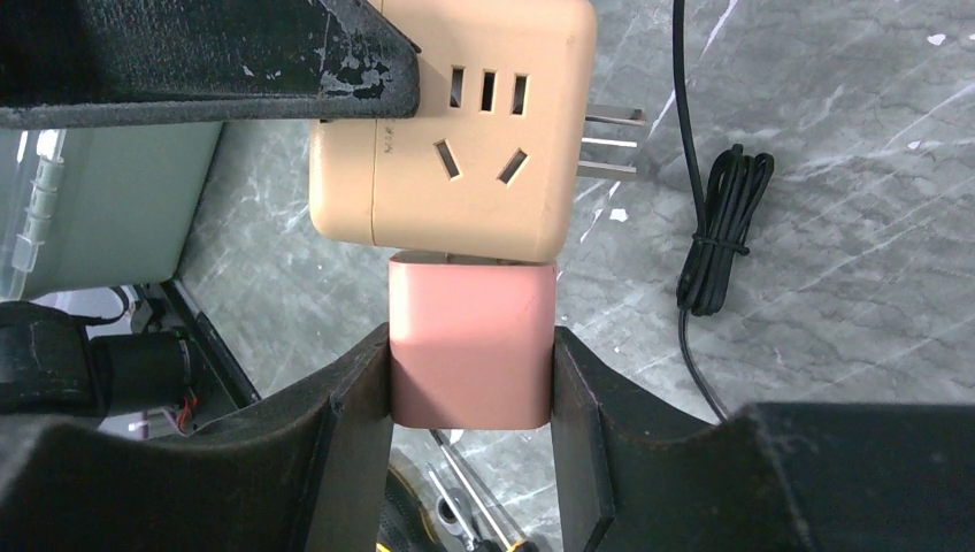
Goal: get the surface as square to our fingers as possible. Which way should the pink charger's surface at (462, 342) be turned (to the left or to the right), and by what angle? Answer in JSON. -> {"turn": "none", "degrees": 0}
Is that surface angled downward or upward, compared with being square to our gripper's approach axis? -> up
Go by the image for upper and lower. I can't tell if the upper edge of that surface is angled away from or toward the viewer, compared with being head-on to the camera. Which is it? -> toward
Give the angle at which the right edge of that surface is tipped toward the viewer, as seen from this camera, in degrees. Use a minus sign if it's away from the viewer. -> 4
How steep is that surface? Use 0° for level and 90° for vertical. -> 34 degrees
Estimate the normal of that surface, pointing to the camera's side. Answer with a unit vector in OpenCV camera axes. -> [-0.02, 0.14, -0.99]
